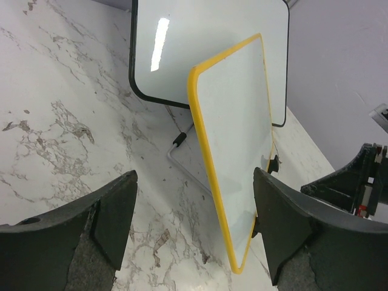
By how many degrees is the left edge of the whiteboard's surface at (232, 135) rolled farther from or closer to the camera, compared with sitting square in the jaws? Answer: 64° closer to the camera
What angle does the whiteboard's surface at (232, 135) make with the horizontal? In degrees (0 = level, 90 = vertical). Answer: 35°
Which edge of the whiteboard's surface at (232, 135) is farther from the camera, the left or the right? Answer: the right edge
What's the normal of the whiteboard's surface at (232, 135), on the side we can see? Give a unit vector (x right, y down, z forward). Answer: x=0.89, y=-0.05, z=-0.46
